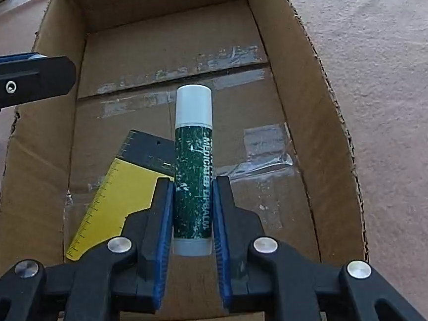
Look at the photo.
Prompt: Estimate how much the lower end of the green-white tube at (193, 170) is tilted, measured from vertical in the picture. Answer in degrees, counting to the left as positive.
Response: 1

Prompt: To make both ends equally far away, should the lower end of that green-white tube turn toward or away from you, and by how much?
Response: turn it away from me by 9 degrees

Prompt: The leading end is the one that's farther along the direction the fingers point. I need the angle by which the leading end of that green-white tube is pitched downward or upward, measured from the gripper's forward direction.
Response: upward by 55 degrees

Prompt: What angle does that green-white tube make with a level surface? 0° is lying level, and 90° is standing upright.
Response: 11 degrees

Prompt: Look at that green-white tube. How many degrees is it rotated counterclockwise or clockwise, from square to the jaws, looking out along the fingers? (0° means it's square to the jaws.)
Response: clockwise by 1 degree

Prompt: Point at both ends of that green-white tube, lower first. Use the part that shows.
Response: (191, 256) and (194, 84)

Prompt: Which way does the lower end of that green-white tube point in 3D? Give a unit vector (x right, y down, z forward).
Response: x=0.00, y=0.98, z=-0.18

